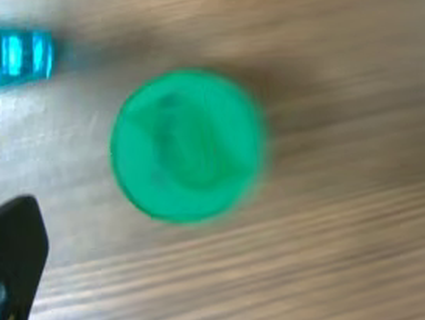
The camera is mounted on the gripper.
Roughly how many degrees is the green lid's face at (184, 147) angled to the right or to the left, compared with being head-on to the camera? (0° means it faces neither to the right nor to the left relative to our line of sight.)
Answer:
left by 4 degrees
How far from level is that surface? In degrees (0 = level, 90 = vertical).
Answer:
5 degrees
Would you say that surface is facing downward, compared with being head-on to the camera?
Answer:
yes
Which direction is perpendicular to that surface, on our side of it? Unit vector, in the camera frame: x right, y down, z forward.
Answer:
[-0.01, 0.24, -0.97]
